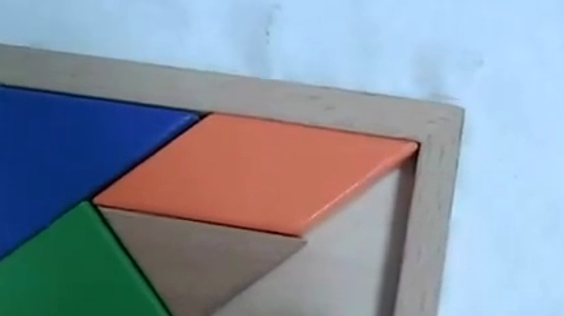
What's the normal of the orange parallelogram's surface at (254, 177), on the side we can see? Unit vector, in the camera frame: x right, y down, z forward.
x=-0.08, y=-0.30, z=-0.95

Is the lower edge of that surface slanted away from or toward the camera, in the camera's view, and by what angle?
toward by 16°

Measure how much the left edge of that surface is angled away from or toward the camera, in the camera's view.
away by 7°

